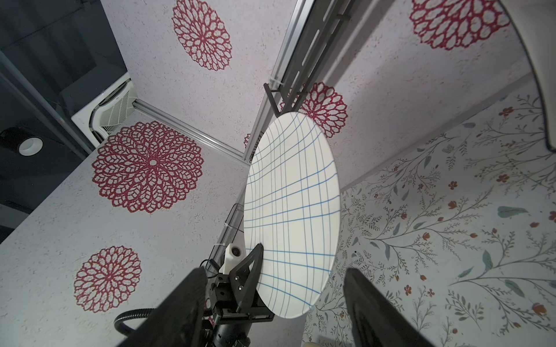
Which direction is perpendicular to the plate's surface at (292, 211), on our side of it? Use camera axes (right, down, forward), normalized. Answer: (-0.88, -0.11, -0.47)
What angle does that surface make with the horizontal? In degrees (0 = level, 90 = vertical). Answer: 27 degrees
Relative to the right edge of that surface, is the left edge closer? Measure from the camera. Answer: no
